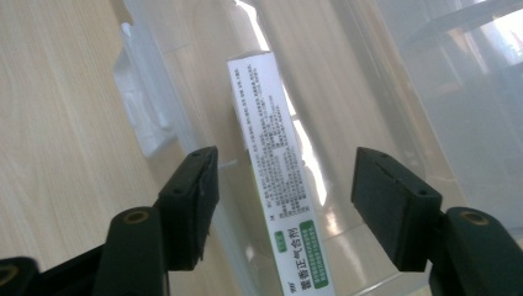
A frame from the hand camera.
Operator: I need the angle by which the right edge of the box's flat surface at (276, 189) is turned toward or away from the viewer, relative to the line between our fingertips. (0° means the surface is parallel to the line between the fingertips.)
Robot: 2° away
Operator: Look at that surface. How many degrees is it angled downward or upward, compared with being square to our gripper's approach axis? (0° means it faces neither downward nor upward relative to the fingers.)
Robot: 23° up
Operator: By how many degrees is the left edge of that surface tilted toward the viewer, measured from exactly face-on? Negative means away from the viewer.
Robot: 6
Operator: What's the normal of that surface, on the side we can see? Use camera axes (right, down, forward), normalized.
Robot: (0.04, -0.09, -1.00)
